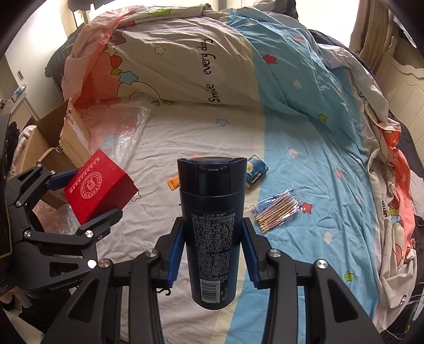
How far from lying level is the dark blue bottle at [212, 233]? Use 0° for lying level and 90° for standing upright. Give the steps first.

Ends: upper [211, 156]; lower [213, 309]
Axis, lower to upper (right, down, forward): [-0.01, -0.99, -0.12]
Up: [-0.01, -0.49, -0.87]
Result: 37°

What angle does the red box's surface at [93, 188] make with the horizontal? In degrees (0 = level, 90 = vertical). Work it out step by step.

Normal (right, down, forward): [-0.06, -0.54, -0.84]
Up: [-0.01, -0.49, -0.87]
Result: 4°

